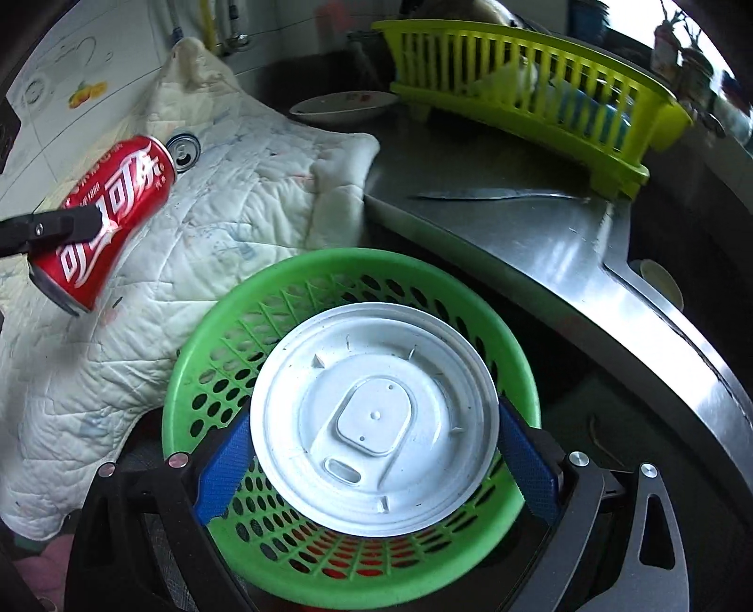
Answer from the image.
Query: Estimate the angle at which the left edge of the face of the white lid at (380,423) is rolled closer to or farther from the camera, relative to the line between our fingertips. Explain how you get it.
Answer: Normal (right, down, forward): (0.02, -0.58, -0.81)
Line between the fingertips: (1.00, 0.00, 0.01)
Result: 1 deg closer to the camera.
